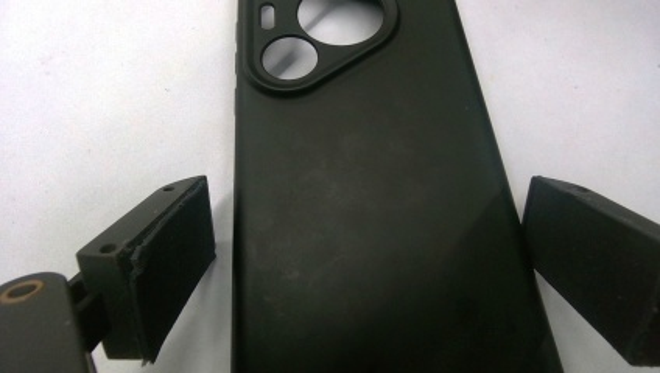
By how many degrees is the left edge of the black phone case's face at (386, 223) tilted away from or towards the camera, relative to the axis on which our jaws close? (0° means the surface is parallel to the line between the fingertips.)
2 degrees away
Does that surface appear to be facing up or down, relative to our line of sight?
Up
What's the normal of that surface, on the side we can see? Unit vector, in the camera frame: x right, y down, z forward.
(-0.03, -0.33, -0.94)
